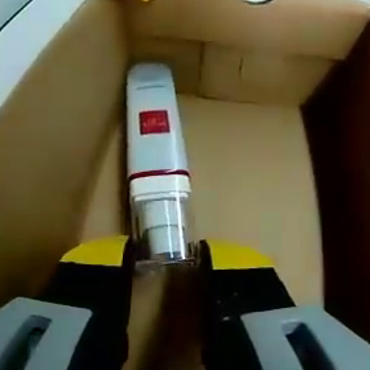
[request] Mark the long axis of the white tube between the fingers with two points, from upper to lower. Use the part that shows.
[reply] (146, 63) and (166, 263)
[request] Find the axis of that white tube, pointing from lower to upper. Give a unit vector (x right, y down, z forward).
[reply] [-0.14, -0.90, 0.42]
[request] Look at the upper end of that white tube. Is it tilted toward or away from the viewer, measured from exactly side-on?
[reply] away from the viewer
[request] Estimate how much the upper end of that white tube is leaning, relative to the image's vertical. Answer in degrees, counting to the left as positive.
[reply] 6
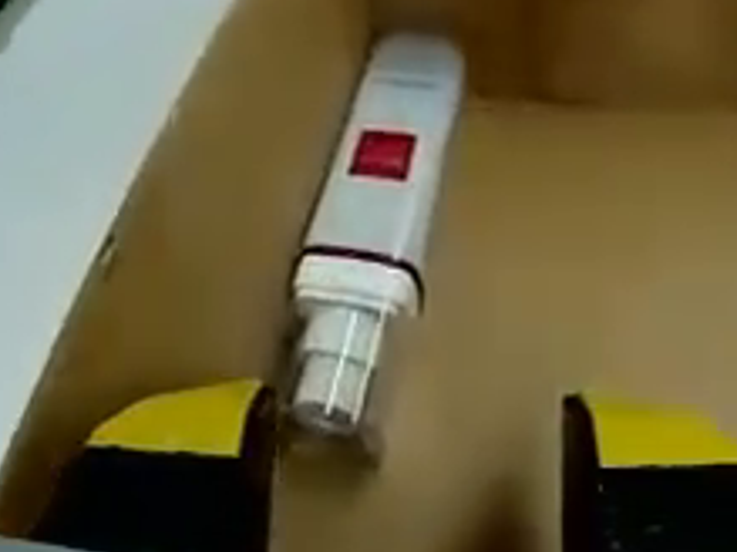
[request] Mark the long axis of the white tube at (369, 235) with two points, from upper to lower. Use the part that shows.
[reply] (427, 35) and (311, 434)
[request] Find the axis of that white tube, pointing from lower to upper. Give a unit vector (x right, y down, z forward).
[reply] [0.25, -0.88, 0.41]
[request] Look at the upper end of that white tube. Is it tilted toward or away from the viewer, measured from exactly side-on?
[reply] away from the viewer
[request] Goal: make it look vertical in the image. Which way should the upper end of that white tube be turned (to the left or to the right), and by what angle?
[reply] turn it 16 degrees to the left
